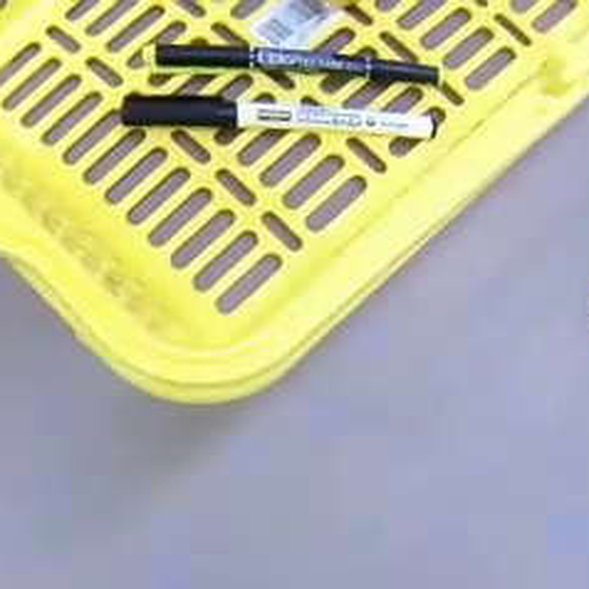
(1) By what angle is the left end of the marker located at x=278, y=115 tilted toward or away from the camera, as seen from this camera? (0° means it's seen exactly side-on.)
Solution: 6° toward
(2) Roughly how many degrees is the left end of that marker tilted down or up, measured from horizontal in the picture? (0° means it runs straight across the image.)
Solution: 3° up
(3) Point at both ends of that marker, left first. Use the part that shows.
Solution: x=122, y=111 and x=434, y=129
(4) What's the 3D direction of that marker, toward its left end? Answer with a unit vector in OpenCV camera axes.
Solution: x=-0.99, y=-0.04, z=-0.12
